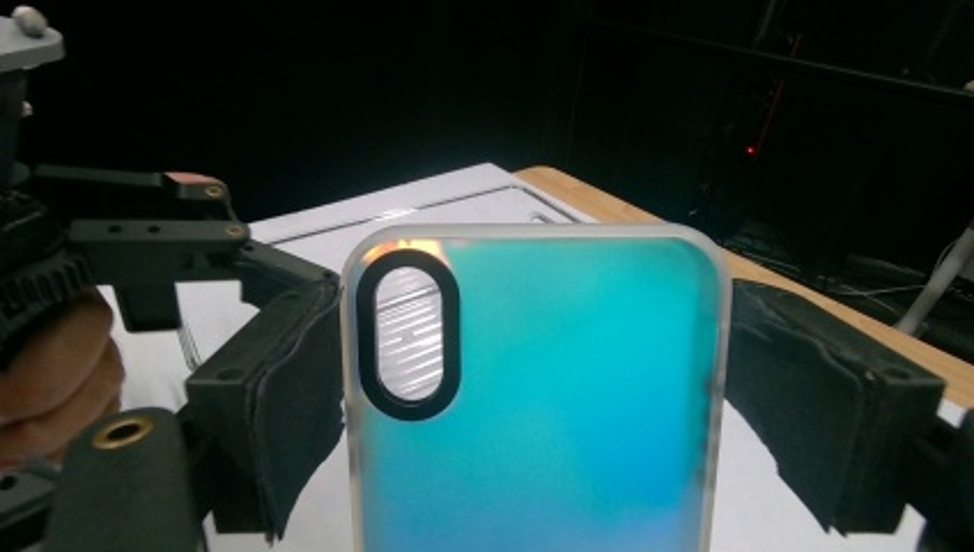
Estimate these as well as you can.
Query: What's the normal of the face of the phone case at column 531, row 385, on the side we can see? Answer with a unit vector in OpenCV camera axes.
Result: (0.02, 0.07, -1.00)
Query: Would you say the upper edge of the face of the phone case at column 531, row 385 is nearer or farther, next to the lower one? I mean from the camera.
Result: Nearer.
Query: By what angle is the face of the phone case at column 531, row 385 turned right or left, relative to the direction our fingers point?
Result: 0 degrees.
